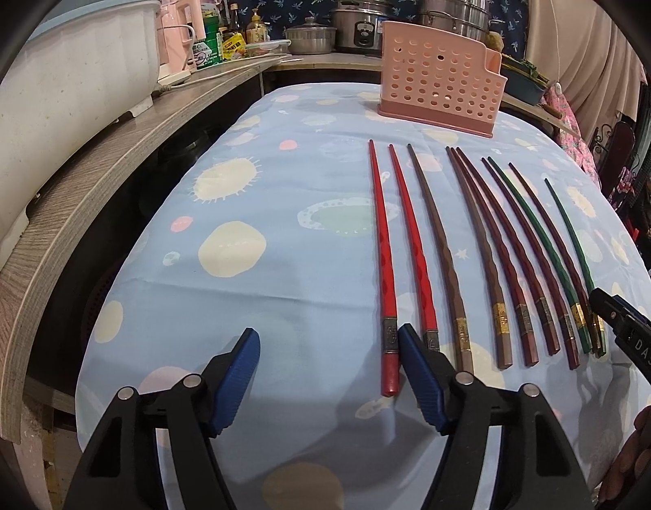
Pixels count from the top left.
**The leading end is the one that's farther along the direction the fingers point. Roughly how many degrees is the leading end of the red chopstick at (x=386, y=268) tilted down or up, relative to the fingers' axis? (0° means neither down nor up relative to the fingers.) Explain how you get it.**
Ends: upper (x=370, y=140); lower (x=390, y=396)
Axis, lower to upper (right, down, forward): [0.08, -0.78, 0.62]
Fingers: [-0.01, -0.23, 0.97]
Result: 38° up

